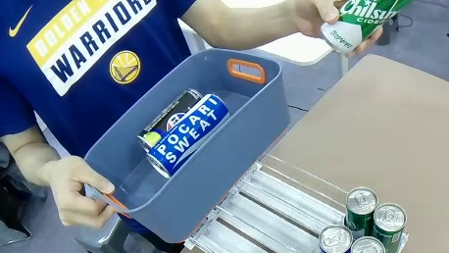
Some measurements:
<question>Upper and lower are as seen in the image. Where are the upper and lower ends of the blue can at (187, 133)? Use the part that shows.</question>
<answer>(221, 99) and (155, 168)</answer>
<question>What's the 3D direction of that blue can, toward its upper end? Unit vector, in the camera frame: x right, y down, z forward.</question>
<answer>[0.65, -0.68, 0.34]</answer>
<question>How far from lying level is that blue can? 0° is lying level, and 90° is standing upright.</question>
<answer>3°.</answer>
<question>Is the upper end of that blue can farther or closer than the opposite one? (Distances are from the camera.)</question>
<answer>Farther.</answer>
